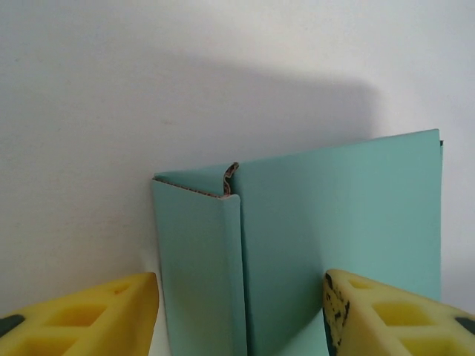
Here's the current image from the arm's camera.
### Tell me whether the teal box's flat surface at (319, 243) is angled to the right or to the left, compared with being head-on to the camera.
right

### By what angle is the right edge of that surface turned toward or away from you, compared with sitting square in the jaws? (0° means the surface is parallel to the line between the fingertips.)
away by 38 degrees

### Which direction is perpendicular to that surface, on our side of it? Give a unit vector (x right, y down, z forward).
(0.61, 0.05, -0.79)

